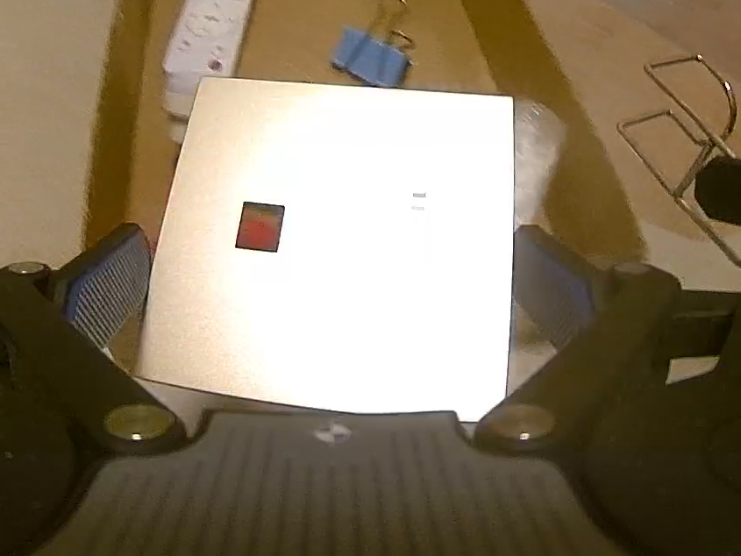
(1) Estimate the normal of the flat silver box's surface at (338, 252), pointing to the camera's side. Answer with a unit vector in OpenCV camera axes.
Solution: x=-0.01, y=-0.30, z=-0.95
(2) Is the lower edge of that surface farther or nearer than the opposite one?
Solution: nearer
